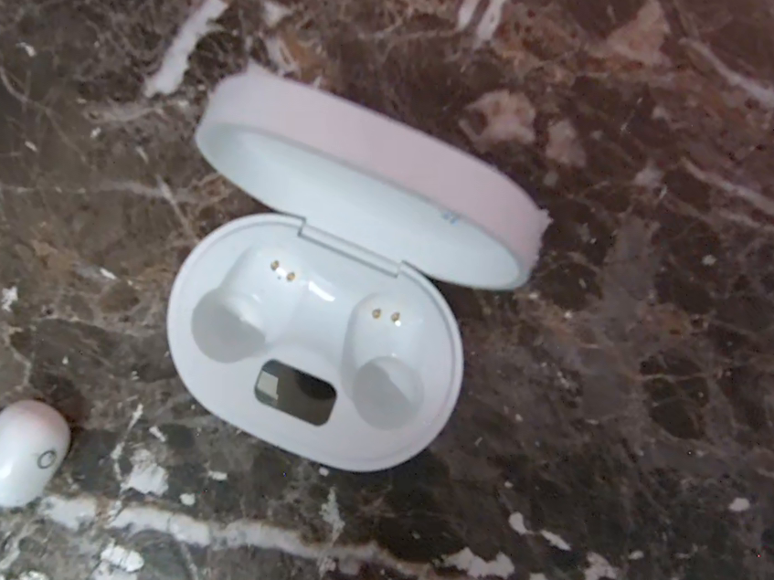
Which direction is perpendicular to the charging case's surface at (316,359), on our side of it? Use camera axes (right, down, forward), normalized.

[0.07, -0.07, -0.99]

